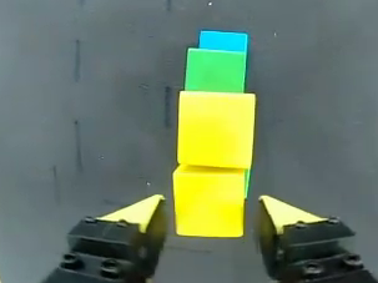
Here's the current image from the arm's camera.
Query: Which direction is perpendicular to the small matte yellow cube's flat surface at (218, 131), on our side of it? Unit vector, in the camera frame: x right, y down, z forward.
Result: [-0.20, 0.15, -0.97]
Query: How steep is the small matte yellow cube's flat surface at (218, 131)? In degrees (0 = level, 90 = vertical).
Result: 2 degrees
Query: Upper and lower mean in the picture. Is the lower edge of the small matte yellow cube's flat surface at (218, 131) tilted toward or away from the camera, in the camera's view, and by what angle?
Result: 7 degrees away from the camera
